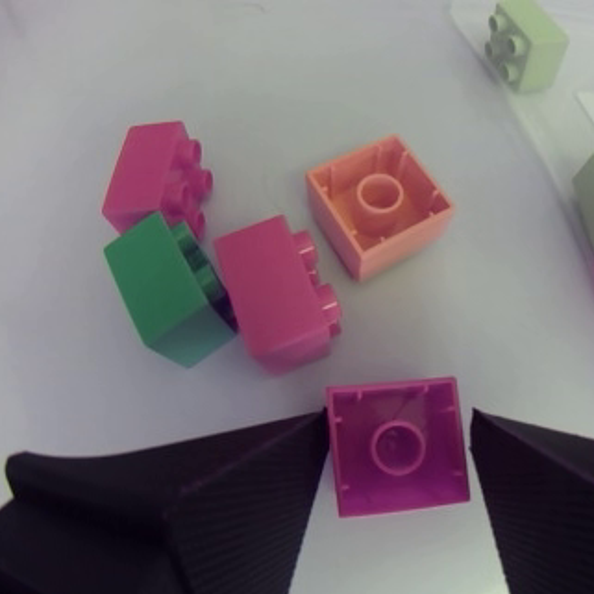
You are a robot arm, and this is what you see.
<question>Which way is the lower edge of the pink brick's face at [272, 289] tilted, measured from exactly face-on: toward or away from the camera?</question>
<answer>toward the camera</answer>
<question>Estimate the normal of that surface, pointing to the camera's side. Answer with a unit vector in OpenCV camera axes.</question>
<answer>(-0.08, -0.31, -0.95)</answer>
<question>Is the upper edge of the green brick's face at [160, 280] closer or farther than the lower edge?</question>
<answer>farther</answer>
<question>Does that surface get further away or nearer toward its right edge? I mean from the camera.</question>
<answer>nearer</answer>
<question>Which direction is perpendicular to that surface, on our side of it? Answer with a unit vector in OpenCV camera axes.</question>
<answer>(-0.09, -0.33, -0.94)</answer>
